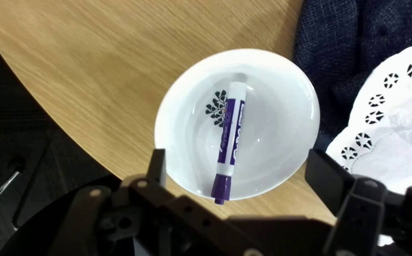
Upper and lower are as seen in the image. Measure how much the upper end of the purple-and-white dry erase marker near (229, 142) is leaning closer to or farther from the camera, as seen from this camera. 3° farther.
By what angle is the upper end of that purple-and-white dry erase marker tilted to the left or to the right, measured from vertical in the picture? 9° right.
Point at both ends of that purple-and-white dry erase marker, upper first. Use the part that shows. (239, 81) and (219, 204)
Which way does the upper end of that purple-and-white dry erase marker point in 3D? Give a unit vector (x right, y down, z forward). [0.16, -0.98, 0.09]
